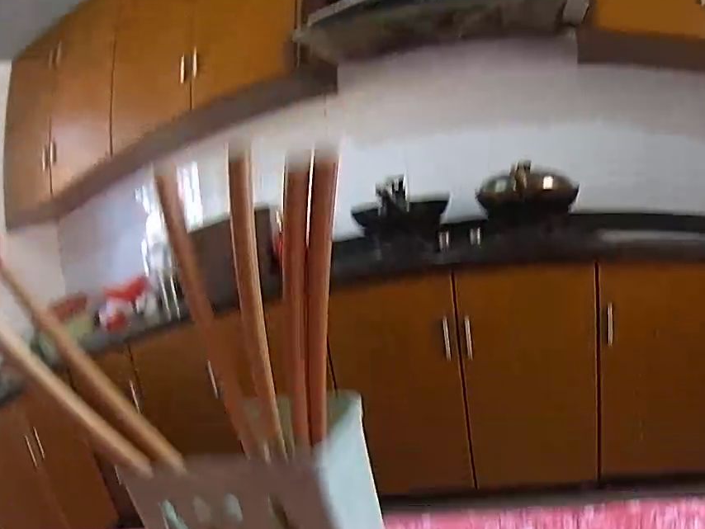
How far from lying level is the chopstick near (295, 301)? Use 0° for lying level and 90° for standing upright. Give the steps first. Ends: upper (301, 155); lower (304, 449)
Axis, lower to upper (right, down, forward): (0.05, -0.83, -0.55)
Up: (-0.15, -0.99, -0.03)
Result: 56°
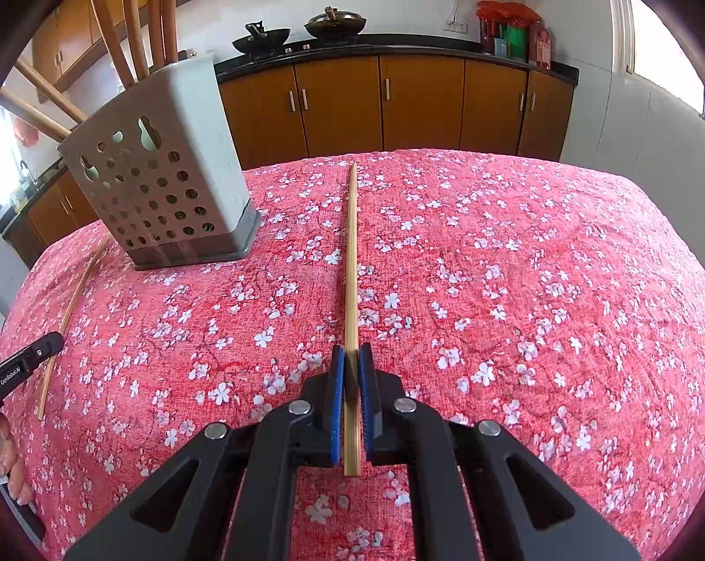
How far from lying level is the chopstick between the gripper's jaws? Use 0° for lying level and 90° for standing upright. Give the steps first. Ends: lower (351, 476); upper (352, 161)
Axis, upper to lower (right, down, forward): (0.00, 0.74, -0.67)
Up: (-0.07, -0.66, -0.74)
Result: 0°
